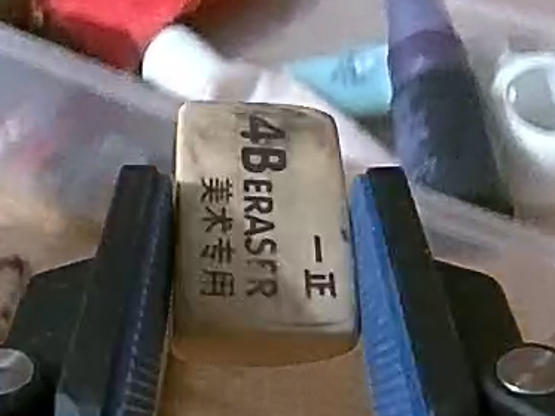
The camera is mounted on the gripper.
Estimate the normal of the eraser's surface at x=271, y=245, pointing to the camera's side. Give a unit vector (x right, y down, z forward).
[0.05, -0.39, -0.92]
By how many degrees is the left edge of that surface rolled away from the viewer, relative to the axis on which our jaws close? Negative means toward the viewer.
-1
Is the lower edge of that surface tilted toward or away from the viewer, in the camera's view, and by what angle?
21° toward the viewer
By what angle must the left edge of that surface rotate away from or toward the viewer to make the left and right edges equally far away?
Turn it 3° away from the viewer
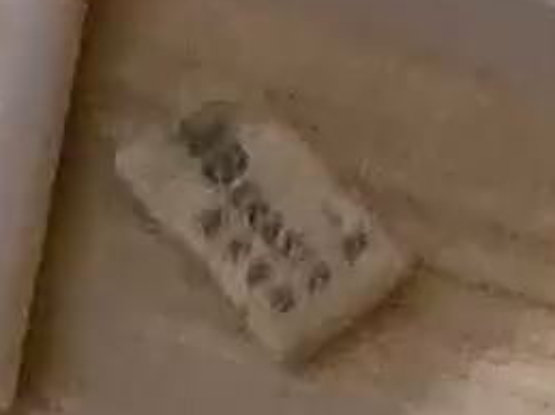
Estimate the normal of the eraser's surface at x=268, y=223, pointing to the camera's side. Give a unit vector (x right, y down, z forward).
[-0.04, -0.37, -0.93]
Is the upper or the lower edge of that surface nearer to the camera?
The lower edge
